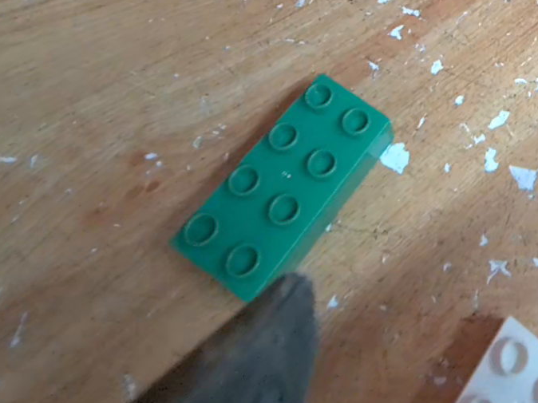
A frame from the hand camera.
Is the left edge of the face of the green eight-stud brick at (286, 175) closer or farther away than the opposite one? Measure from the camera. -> Farther away.
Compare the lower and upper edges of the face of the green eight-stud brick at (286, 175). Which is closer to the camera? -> Lower.
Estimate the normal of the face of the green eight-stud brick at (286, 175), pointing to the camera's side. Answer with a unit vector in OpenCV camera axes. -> (-0.26, -0.25, -0.93)
